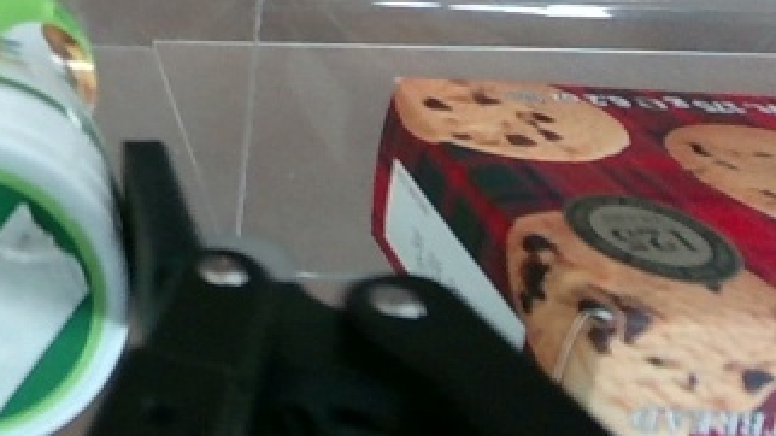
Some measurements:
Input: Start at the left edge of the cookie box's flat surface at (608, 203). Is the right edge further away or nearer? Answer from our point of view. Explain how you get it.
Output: Normal (right, down, forward): (0.15, -0.85, -0.50)
Result: Further away.
